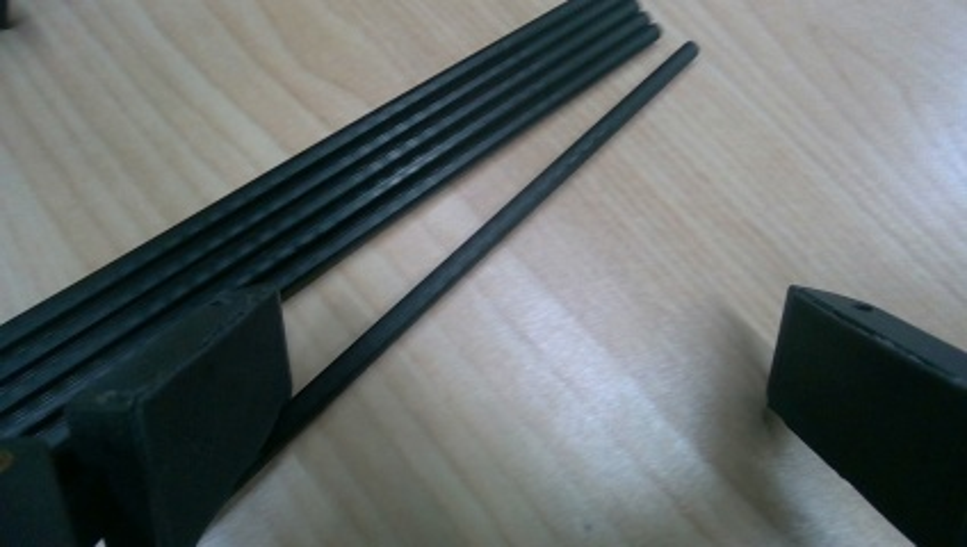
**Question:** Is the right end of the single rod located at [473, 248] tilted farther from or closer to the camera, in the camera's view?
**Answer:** Farther

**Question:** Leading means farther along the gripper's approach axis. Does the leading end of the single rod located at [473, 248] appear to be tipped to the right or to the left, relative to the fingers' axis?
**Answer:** Right

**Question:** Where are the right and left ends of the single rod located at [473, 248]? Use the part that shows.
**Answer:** [695, 45] and [257, 448]

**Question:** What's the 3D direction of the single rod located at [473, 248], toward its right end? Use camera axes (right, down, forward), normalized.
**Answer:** (0.70, -0.67, 0.25)

